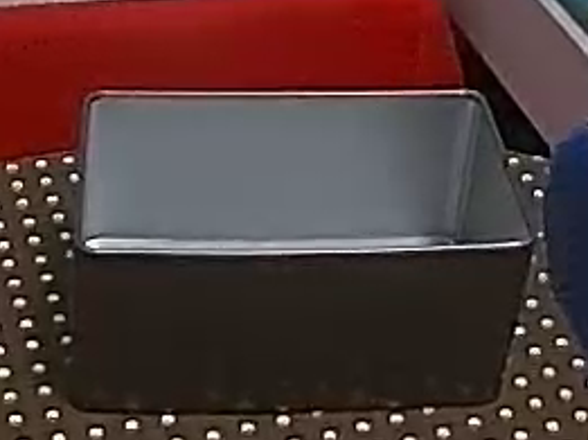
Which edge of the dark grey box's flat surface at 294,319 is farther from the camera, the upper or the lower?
lower

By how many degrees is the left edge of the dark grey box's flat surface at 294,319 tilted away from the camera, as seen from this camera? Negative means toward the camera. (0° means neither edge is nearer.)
-7

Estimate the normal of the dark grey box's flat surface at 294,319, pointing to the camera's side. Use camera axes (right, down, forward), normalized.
x=0.09, y=0.59, z=-0.80

